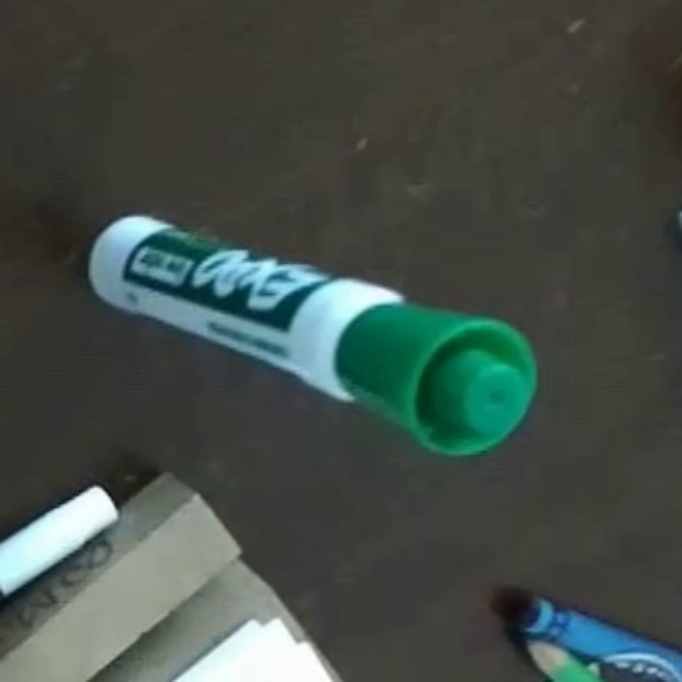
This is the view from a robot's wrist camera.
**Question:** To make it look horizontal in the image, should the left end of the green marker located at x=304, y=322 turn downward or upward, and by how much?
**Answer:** turn it downward by 21 degrees

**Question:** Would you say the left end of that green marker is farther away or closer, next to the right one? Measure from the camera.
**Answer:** farther away

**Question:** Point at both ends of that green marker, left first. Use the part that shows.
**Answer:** x=95, y=241 and x=529, y=409

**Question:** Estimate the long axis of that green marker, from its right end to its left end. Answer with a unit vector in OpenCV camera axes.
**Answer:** [-0.52, -0.23, 0.82]

